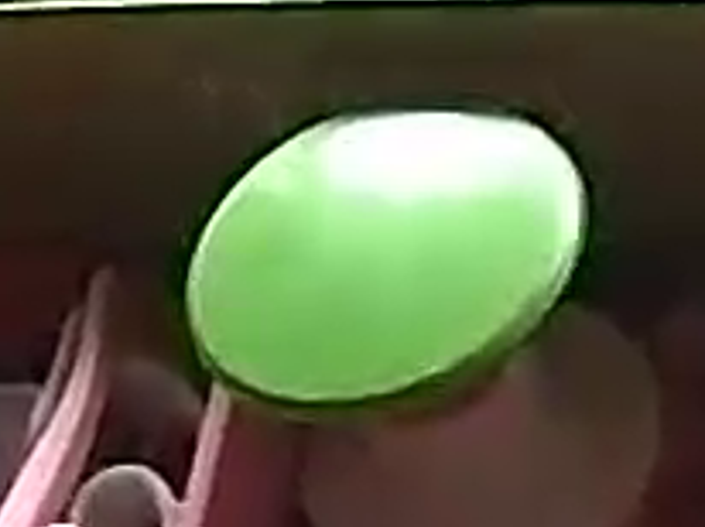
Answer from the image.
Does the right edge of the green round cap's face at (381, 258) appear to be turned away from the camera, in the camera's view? No
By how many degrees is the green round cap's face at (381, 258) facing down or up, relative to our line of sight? Up by 43 degrees
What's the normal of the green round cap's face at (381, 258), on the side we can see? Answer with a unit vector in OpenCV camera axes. (-0.34, -0.64, -0.69)
